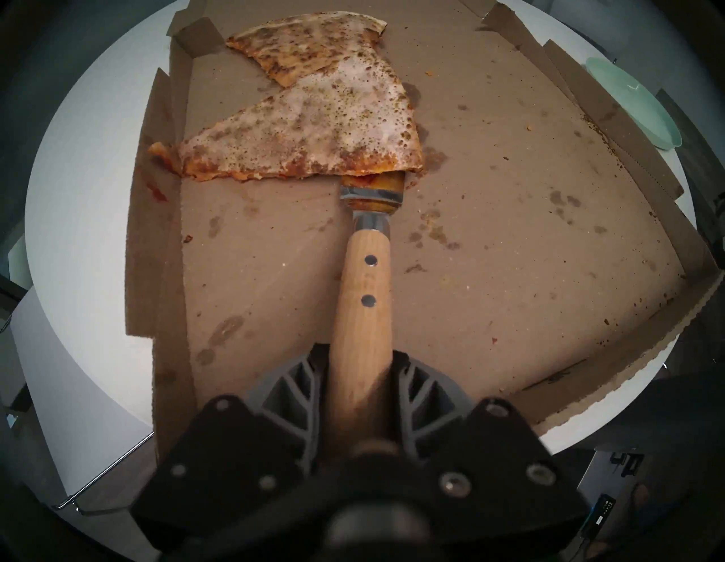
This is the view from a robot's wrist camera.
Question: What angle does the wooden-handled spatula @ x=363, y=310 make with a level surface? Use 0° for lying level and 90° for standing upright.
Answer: 19 deg

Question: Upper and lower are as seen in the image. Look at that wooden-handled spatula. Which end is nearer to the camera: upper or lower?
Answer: The lower end

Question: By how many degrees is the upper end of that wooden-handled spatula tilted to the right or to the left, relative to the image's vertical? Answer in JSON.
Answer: {"direction": "right", "degrees": 4}

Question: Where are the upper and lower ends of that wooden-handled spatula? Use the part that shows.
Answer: x=373, y=169 and x=352, y=461

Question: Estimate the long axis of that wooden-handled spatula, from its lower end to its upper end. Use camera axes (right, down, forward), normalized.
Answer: (0.06, -0.76, 0.65)

